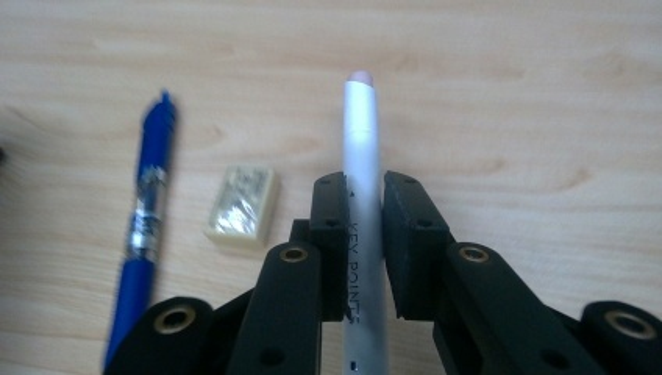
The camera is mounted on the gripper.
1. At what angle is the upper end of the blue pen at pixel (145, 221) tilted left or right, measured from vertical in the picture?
9° right
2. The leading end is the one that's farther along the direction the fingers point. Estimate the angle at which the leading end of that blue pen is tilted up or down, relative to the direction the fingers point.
41° up
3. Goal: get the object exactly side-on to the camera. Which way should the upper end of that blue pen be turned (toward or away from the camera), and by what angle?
turn it 29° toward the camera
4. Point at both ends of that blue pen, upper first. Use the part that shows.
(165, 92) and (124, 364)
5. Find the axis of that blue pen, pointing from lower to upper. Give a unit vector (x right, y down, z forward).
(-0.14, -0.85, 0.51)
